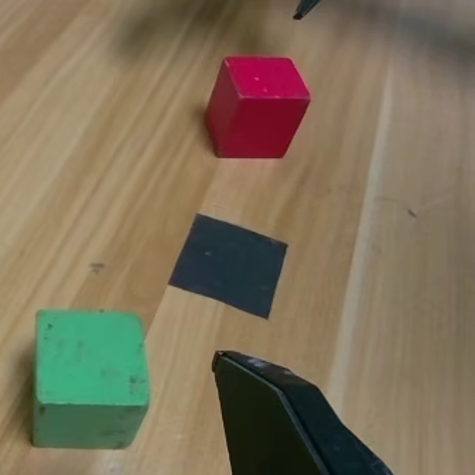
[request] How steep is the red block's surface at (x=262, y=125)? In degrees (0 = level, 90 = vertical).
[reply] 88°
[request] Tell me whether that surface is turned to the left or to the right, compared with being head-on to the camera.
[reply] right
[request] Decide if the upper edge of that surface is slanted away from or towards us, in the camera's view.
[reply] towards
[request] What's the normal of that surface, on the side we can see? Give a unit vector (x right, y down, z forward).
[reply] x=0.18, y=0.75, z=-0.64
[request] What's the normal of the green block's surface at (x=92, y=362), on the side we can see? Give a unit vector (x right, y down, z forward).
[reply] x=0.29, y=-0.70, z=-0.66
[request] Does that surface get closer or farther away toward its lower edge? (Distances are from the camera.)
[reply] closer
